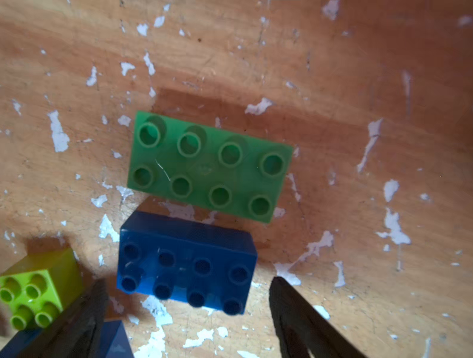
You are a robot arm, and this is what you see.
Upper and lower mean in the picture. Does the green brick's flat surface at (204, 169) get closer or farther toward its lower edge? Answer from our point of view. Farther.
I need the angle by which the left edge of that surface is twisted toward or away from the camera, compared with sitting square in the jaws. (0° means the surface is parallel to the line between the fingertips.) Away from the camera by 5°.
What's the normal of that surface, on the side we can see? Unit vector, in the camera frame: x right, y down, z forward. [0.12, 0.21, -0.97]
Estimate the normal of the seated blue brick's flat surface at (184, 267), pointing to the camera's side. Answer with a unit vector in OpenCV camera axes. [0.13, 0.23, -0.97]
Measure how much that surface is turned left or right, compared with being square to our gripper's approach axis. Left by 5°.
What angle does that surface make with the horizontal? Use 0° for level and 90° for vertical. 1°.
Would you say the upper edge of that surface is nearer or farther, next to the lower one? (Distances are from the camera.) Nearer.
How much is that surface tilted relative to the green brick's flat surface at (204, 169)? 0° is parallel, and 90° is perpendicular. 1°.
